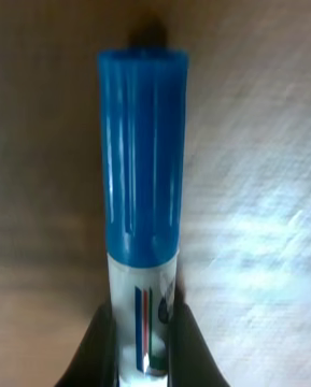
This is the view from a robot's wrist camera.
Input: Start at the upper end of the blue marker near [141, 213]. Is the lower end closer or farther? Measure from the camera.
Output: Farther
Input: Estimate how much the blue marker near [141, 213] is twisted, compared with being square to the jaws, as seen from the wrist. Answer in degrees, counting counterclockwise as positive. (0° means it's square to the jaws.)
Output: 0
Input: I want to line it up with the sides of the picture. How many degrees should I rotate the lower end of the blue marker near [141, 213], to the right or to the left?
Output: 0°
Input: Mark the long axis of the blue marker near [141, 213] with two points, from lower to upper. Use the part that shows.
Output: [141, 385] and [142, 49]
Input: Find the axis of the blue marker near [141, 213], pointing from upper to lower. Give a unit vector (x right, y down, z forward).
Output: (-0.02, 0.91, 0.42)
